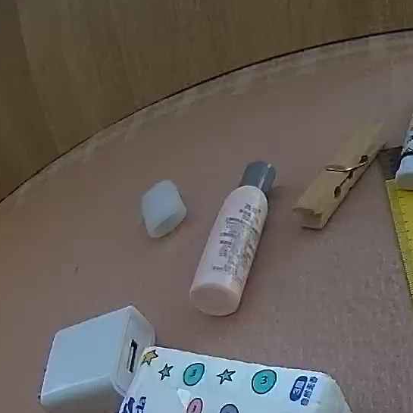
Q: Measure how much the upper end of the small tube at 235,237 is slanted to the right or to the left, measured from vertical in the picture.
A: to the right by 19°
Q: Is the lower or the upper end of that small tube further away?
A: the upper end
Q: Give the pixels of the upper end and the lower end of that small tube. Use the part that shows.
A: 265,162 and 211,315
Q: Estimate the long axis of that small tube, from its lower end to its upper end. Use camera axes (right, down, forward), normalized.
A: x=0.29, y=-0.68, z=0.67
